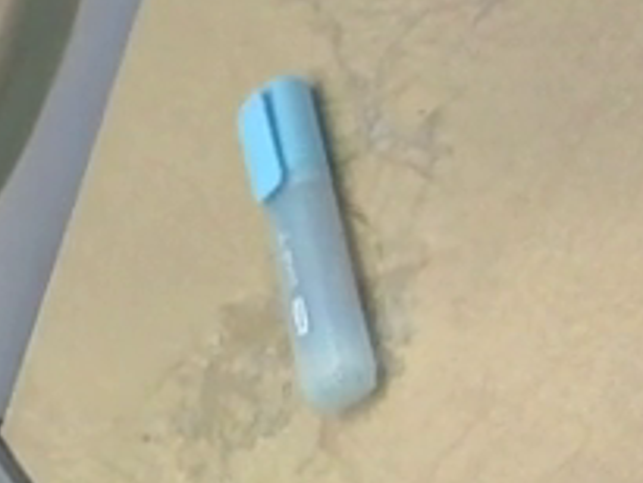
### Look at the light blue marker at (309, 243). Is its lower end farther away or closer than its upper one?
Closer

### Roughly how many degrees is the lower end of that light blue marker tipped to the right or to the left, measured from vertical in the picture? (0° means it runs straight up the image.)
Right by 14 degrees

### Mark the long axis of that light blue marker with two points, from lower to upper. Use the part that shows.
(349, 408) and (268, 80)

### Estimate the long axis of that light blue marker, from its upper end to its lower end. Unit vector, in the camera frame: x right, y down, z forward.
[0.20, 0.83, -0.52]

